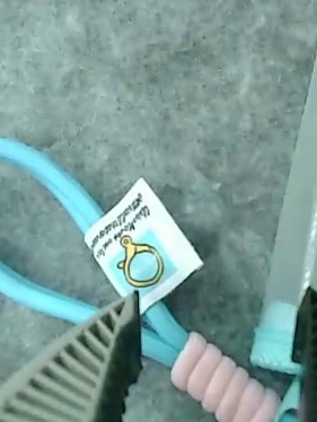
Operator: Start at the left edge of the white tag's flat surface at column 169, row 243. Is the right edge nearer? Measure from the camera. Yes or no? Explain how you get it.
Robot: Normal (right, down, forward): (-0.27, -0.23, -0.94)
Result: Yes
